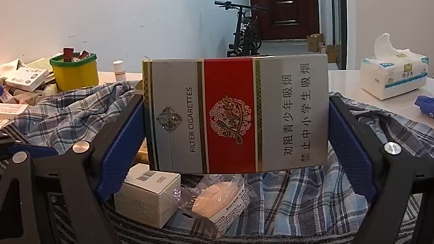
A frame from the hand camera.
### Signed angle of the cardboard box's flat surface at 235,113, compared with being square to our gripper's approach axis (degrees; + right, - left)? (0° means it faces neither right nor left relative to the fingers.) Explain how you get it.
Normal (right, down, forward): (-0.08, 0.20, -0.98)
Fingers: (0.06, -0.59, 0.81)
Result: -1

